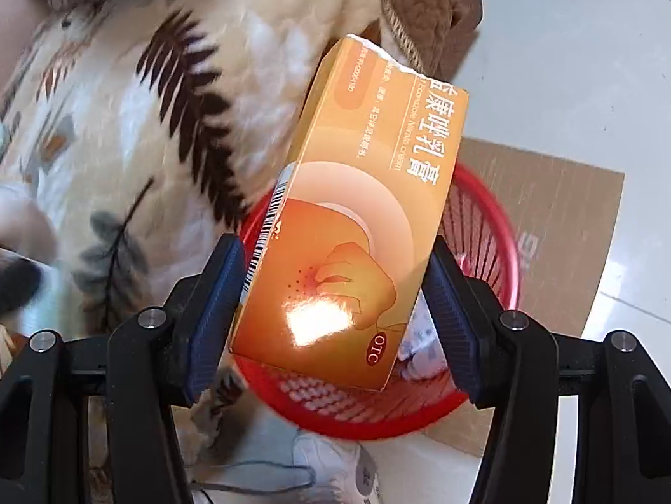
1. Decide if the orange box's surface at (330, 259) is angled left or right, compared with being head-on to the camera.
Right
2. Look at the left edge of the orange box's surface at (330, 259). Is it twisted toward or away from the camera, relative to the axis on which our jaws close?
Toward
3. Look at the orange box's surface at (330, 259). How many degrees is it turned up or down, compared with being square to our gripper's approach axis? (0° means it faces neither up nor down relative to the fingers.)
31 deg up
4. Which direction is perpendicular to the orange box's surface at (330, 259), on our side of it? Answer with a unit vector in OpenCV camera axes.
(0.18, 0.00, -0.98)
